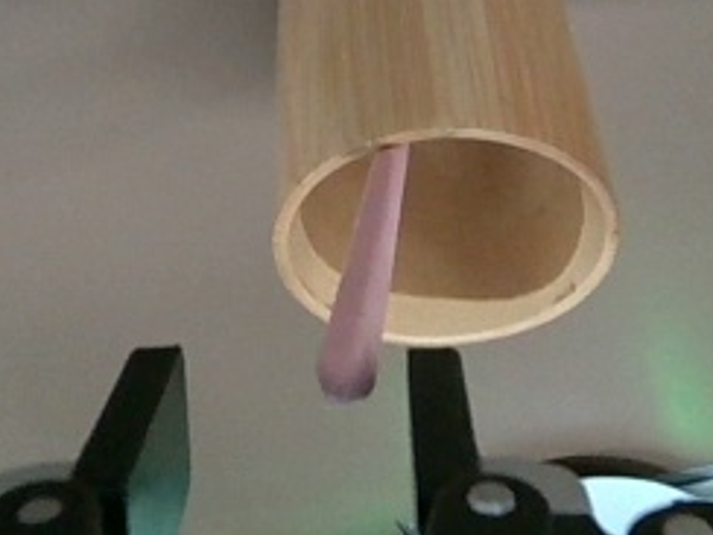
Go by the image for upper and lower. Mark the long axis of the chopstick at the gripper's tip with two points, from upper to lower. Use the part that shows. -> <393, 141> and <341, 402>
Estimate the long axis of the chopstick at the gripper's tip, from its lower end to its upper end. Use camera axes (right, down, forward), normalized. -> (0.13, -0.60, 0.79)
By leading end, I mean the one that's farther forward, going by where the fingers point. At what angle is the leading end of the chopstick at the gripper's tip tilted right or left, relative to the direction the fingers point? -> 8° right
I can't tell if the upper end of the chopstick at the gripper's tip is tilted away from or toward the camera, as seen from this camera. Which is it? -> away
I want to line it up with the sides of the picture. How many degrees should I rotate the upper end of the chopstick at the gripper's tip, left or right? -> turn it 11° left
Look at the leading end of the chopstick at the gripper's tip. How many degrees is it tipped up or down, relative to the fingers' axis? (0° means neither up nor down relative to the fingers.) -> 17° up
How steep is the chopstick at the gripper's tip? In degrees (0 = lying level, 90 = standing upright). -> 70°
